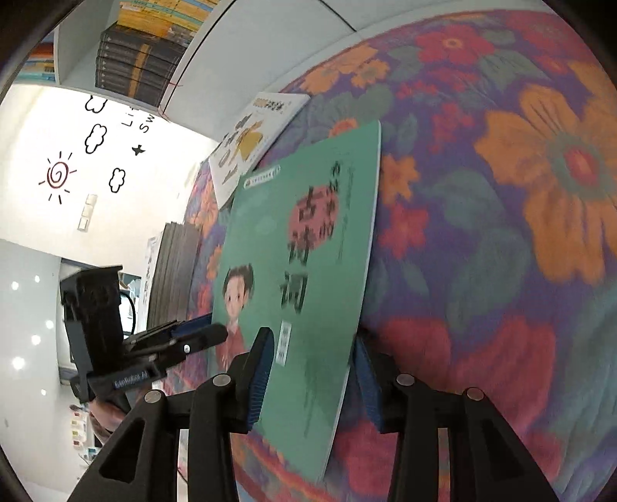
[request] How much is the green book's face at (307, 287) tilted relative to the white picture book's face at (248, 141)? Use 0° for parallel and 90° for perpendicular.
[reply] 2 degrees
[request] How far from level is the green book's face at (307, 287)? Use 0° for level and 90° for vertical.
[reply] 1 degree
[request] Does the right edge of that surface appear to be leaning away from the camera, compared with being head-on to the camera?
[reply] no
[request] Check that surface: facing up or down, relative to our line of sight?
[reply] up
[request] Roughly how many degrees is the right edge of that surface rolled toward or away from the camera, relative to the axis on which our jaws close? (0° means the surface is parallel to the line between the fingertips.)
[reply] toward the camera by 42 degrees
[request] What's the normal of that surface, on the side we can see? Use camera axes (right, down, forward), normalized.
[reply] (-0.68, -0.27, -0.68)
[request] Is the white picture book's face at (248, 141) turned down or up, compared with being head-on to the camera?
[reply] up
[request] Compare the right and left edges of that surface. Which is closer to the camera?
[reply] the right edge
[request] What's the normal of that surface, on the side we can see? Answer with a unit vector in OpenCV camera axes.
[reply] (-0.69, -0.29, -0.67)
